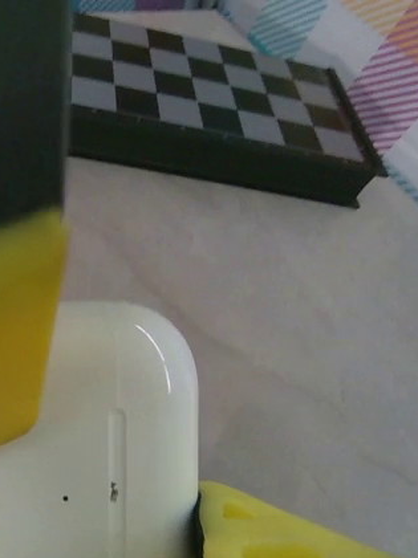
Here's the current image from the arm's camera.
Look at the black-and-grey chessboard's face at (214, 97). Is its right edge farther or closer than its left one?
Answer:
farther
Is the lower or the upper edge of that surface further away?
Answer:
the upper edge
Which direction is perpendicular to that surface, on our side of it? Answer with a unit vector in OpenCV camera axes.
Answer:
x=0.42, y=-0.60, z=-0.68
